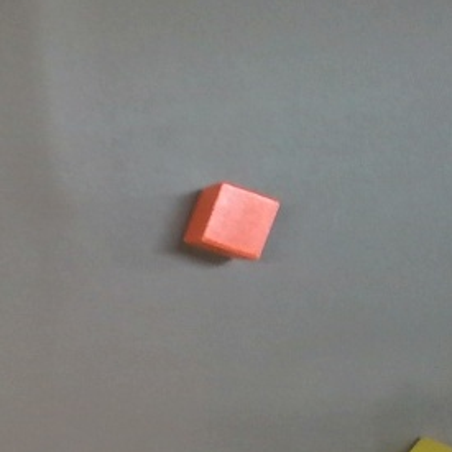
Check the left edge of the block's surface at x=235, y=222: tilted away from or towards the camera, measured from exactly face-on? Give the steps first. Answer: Normal (right, down, forward): (0.41, -0.07, -0.91)
Result: Towards
